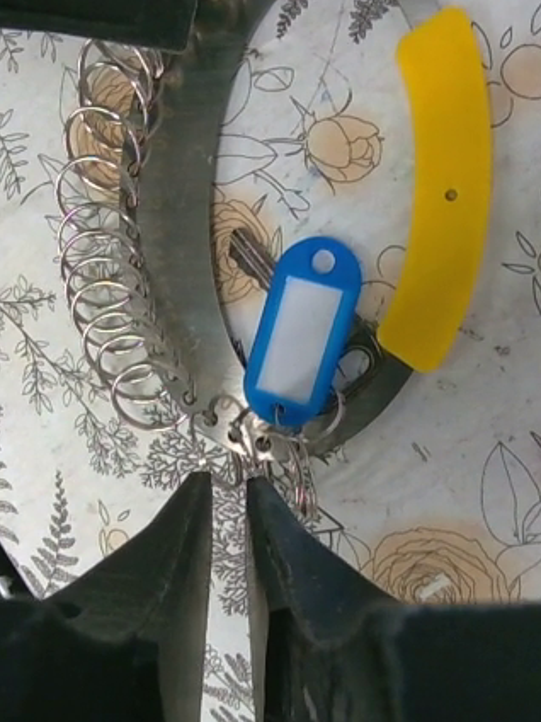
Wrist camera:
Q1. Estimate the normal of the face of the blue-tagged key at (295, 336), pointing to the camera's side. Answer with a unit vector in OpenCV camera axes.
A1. x=-0.20, y=0.03, z=-0.98

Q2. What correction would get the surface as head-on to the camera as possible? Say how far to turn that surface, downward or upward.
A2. 0 degrees

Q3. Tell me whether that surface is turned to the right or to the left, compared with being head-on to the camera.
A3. Left

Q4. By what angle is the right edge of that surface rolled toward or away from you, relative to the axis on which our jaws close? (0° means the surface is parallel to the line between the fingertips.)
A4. Toward by 14 degrees

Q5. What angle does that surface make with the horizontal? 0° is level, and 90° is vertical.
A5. 4 degrees

